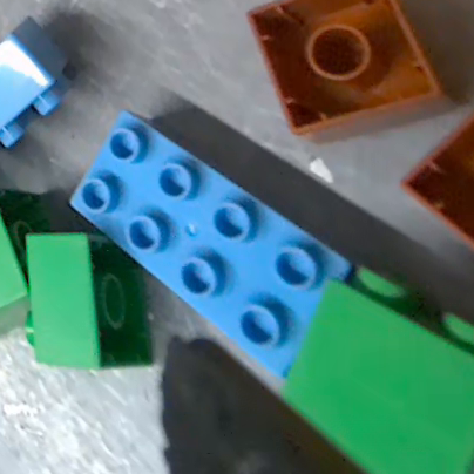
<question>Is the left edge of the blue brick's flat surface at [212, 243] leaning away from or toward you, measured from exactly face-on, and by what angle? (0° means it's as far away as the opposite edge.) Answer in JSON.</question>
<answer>{"direction": "away", "degrees": 19}</answer>
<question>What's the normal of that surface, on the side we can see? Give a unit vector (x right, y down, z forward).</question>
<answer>[-0.31, -0.06, -0.95]</answer>
